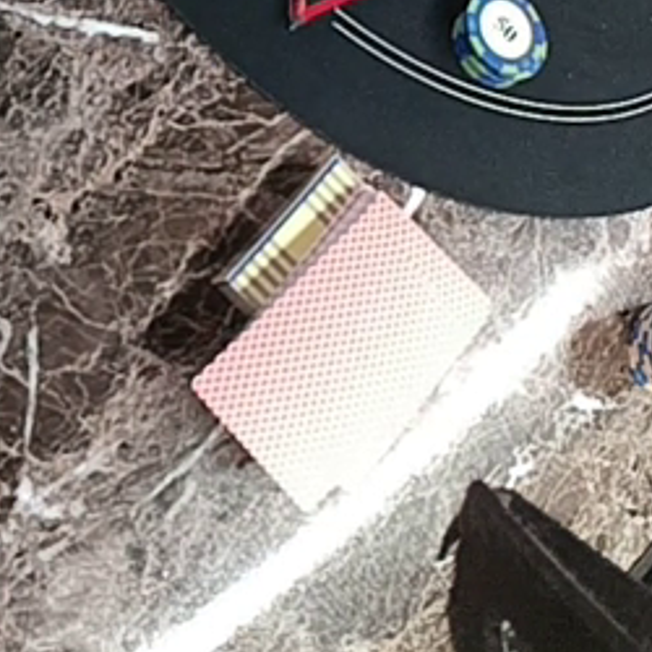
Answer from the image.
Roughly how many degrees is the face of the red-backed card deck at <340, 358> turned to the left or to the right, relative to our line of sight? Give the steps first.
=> Normal (right, down, forward): (0.39, -0.02, -0.92)
Result: To the right by 24 degrees
